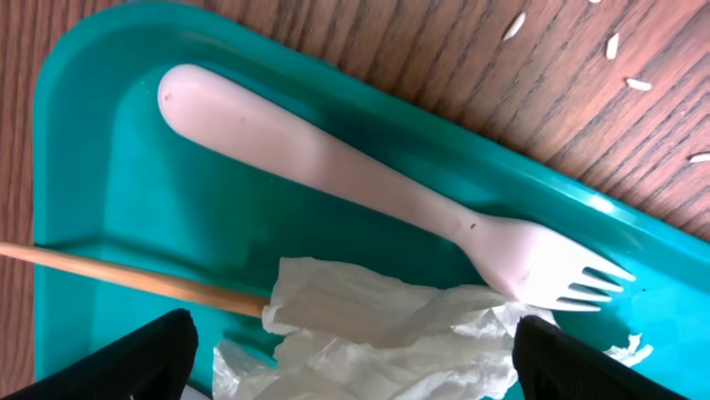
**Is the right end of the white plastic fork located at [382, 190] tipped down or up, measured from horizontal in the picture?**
Down.

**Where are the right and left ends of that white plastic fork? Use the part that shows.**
[621, 304] and [159, 84]

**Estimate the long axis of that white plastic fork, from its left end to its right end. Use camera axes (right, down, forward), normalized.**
x=0.90, y=0.43, z=0.03

